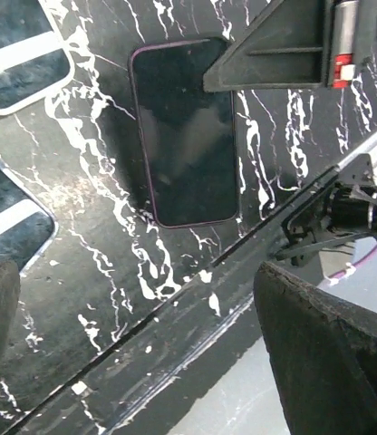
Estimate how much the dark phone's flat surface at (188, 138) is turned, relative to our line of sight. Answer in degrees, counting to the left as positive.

-11

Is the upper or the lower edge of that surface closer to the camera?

the upper edge

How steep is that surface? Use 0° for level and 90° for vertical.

36 degrees

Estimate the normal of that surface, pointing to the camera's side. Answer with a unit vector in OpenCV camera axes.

[0.17, 0.49, -0.85]

